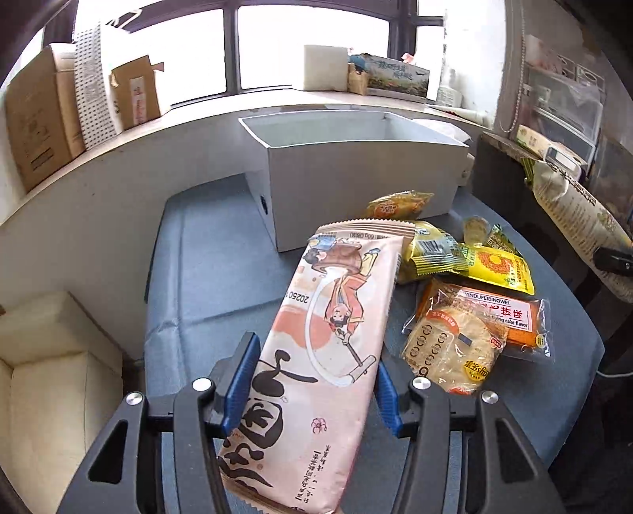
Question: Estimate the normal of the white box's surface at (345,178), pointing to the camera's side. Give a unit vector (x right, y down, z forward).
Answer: [0.39, 0.64, -0.66]

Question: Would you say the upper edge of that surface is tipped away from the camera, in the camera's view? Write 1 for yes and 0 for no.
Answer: 0

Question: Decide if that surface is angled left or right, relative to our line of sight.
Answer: Right.

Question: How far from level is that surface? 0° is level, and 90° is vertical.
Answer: 90°.

